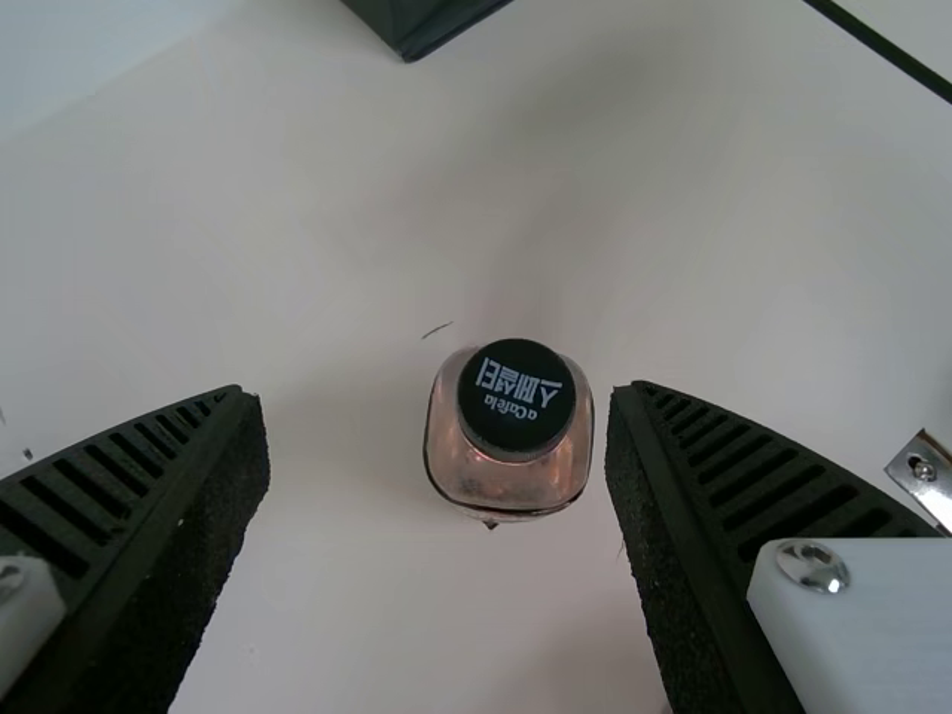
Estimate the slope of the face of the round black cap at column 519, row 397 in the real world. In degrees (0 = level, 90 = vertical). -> 1 deg
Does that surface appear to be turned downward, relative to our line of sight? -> no
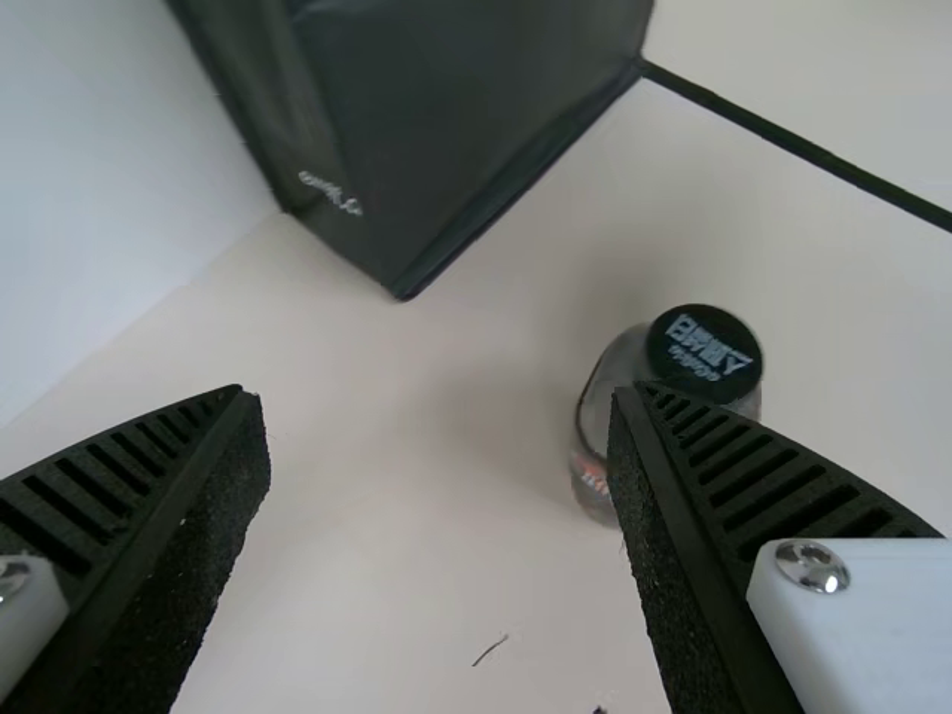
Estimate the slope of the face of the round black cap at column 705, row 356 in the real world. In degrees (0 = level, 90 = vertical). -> 5 deg
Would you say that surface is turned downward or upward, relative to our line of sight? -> up
